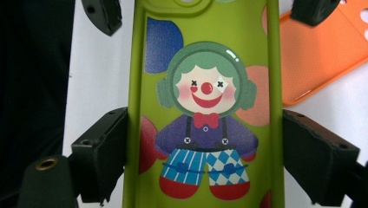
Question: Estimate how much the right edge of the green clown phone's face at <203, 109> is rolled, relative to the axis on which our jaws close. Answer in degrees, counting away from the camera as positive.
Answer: 0

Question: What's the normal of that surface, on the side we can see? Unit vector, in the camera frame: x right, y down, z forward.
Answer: (0.00, -0.13, -0.99)

